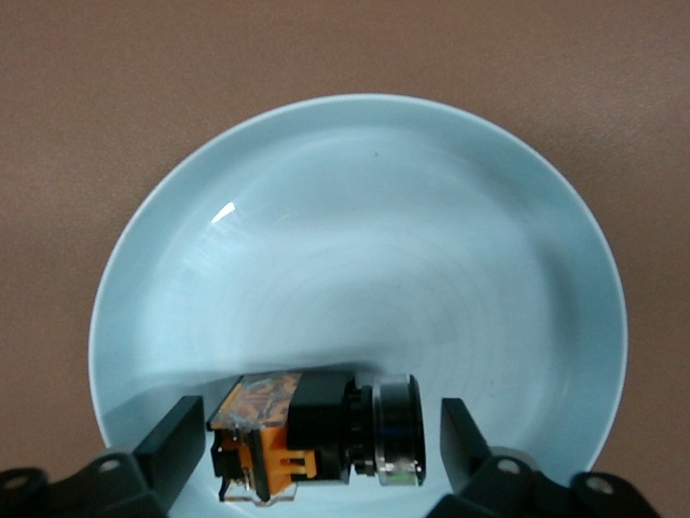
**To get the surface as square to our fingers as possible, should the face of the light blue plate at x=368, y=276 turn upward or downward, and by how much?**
Turn it 7 degrees upward

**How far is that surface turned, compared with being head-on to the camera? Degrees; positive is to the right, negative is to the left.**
6

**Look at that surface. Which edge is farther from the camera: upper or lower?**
The lower edge

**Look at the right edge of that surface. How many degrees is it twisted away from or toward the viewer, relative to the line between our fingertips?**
3 degrees away from the viewer

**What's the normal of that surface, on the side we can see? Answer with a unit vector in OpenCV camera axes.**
x=0.04, y=0.20, z=-0.98

